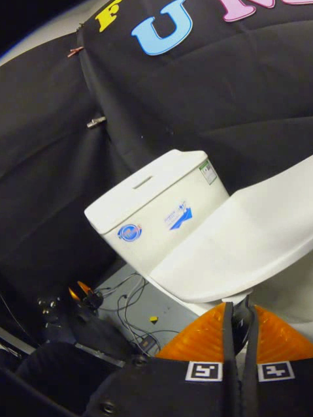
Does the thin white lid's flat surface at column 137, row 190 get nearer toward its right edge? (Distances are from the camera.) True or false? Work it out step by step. Normal (right, down, forward): (-0.44, -0.76, -0.48)
Result: true
